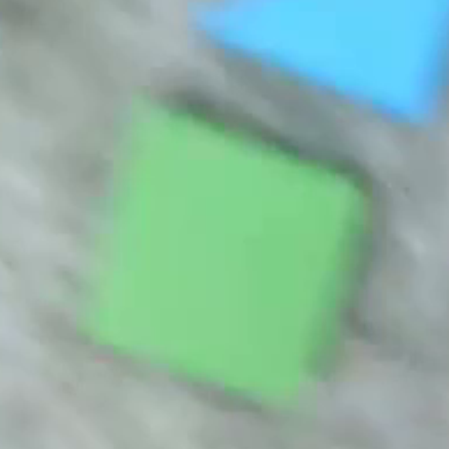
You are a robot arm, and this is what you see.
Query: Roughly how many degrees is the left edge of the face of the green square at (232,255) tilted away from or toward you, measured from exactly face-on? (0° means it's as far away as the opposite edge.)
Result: 7 deg away
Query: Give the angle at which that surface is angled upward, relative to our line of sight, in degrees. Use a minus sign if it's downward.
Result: -7
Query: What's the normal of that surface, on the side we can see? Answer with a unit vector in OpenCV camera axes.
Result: (-0.12, 0.10, -0.99)
